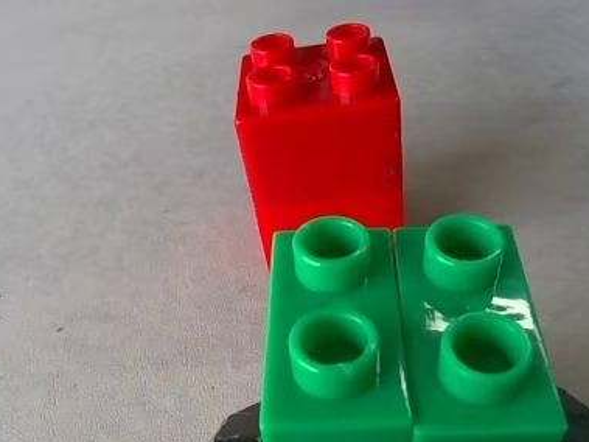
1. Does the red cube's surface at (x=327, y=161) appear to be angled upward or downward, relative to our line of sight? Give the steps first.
Normal (right, down, forward): x=-0.08, y=0.57, z=-0.82
Result: downward
